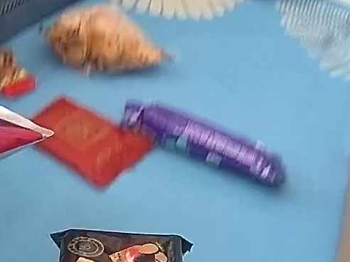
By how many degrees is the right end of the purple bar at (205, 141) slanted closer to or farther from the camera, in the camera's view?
closer by 6°

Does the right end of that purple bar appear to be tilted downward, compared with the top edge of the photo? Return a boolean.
true

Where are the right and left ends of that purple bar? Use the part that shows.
(285, 175) and (123, 109)

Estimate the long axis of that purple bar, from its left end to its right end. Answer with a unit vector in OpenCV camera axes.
(0.91, 0.37, -0.17)

